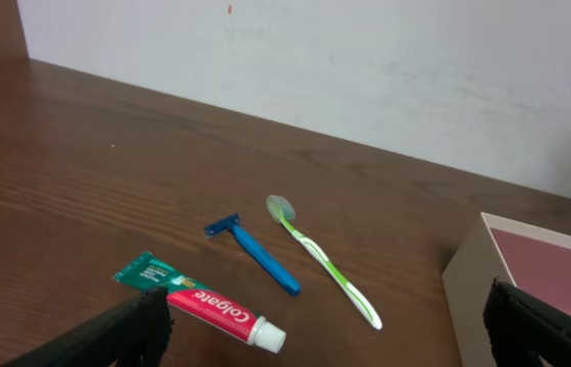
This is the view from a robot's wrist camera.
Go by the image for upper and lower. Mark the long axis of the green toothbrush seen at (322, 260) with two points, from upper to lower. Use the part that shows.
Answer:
(267, 197) and (382, 326)
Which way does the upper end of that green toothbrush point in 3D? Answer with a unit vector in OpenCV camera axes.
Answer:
(-0.53, -0.54, 0.65)
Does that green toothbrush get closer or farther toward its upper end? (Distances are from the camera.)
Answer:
farther
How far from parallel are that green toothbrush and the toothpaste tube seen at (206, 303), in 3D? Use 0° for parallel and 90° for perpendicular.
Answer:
28°
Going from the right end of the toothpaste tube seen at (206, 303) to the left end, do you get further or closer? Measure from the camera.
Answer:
further
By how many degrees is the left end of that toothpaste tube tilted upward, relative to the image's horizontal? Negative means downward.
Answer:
29
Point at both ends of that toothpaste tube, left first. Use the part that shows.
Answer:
(126, 259) and (282, 345)
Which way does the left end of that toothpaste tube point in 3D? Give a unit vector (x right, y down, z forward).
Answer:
(-0.86, -0.33, 0.38)
